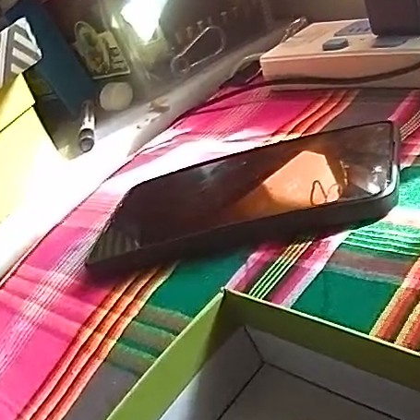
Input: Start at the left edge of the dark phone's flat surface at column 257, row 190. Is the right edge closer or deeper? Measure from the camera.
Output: closer
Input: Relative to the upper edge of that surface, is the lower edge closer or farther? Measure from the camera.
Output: closer
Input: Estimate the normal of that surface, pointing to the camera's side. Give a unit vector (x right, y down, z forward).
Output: (-0.41, -0.79, -0.46)
